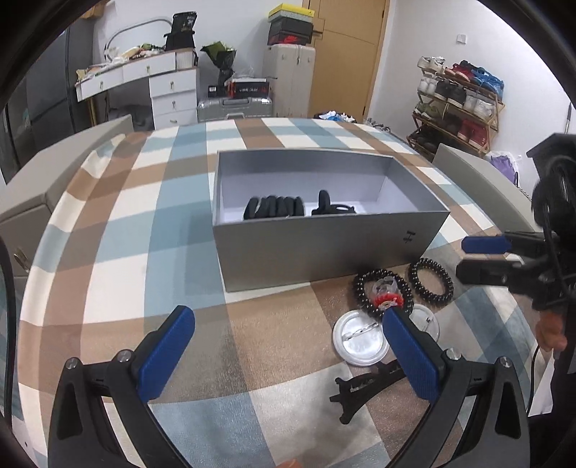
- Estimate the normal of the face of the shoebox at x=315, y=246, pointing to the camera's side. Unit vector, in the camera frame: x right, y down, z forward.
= [0.25, 0.69, -0.68]
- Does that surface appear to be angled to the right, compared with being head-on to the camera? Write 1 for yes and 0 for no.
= 1
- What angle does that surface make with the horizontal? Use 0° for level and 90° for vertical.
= 89 deg
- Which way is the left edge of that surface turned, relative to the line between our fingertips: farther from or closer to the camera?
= closer to the camera
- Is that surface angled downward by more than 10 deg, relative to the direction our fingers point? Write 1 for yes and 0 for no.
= 1
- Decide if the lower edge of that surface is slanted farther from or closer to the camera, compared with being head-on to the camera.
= farther from the camera
